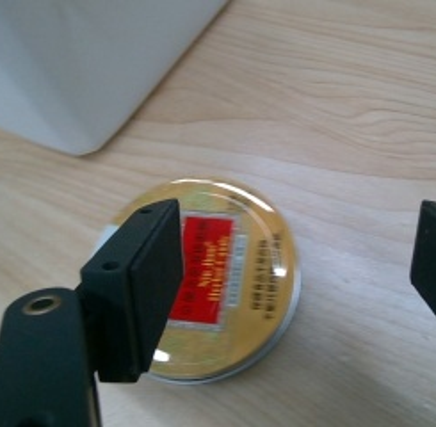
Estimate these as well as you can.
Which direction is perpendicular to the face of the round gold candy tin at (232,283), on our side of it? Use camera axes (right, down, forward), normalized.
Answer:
x=-0.16, y=-0.47, z=-0.87
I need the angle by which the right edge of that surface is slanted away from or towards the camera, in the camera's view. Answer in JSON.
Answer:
{"direction": "towards", "degrees": 8}
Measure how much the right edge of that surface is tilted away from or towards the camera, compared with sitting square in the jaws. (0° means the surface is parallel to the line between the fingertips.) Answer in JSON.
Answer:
{"direction": "towards", "degrees": 3}
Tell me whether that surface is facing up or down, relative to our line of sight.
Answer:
Up
